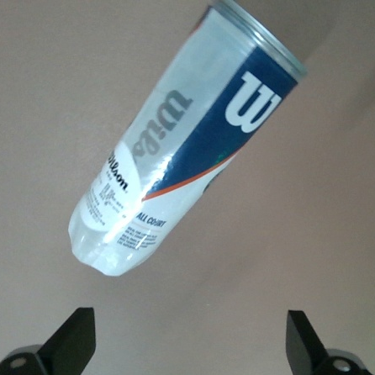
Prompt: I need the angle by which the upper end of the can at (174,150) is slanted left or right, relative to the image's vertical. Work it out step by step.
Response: Ends: upper (267,30); lower (86,265)
Result: right by 38°

